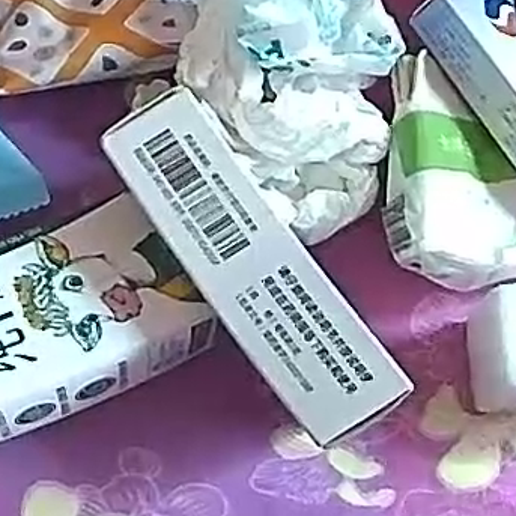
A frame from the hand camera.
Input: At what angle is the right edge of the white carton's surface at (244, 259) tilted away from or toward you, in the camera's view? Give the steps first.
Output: Normal (right, down, forward): x=-0.03, y=-0.06, z=-1.00
Result: 2 degrees toward me
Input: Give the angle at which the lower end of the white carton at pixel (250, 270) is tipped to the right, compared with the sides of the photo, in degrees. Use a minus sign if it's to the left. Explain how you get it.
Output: Ends: lower (370, 421); upper (136, 111)
Result: 37
